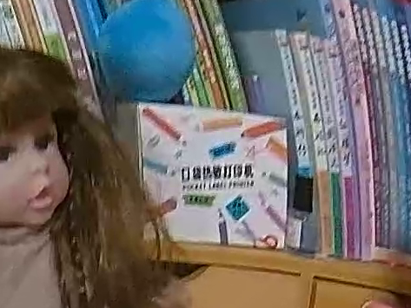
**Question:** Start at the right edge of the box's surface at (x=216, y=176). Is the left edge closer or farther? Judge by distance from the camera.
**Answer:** closer

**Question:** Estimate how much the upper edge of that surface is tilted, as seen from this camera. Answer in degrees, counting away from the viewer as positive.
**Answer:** -5

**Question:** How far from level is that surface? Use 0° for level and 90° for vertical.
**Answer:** 86°

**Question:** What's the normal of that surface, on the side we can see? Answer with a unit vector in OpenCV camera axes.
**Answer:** [0.40, 0.04, -0.92]

